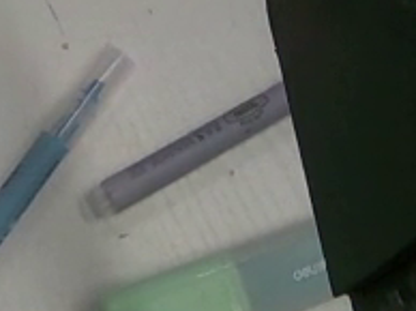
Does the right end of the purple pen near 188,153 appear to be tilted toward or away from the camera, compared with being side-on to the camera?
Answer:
Away.
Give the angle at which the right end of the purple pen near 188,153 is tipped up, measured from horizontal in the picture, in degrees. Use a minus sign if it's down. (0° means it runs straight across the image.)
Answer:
29
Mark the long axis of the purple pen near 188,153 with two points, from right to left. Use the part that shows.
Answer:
289,97 and 85,210
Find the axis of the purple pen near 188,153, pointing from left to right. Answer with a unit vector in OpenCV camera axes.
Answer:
x=0.85, y=-0.47, z=0.23
